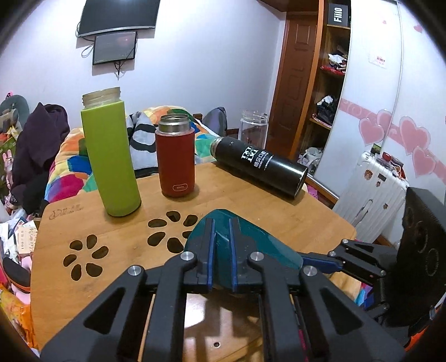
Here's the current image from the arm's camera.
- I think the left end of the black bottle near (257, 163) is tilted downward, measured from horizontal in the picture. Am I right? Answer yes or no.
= no
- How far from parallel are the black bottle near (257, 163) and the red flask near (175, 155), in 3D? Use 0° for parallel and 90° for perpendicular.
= 84°
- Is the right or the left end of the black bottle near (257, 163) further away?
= left
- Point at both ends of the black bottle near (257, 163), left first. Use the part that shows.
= (211, 143) and (302, 185)
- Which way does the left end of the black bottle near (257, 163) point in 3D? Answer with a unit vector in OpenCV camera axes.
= [-0.75, -0.43, 0.50]
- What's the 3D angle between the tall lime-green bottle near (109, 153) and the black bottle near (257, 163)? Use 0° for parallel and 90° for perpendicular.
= 87°
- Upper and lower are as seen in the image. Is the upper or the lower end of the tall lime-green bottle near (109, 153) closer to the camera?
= upper
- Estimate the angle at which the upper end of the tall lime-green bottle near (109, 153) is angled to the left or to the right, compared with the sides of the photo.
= left by 11°
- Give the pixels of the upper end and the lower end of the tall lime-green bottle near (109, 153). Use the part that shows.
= (101, 90) and (126, 215)
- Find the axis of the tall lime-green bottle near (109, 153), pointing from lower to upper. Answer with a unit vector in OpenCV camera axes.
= [0.07, -0.85, -0.52]
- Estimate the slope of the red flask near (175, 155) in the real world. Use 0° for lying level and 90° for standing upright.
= 86°
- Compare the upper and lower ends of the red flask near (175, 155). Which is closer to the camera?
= upper
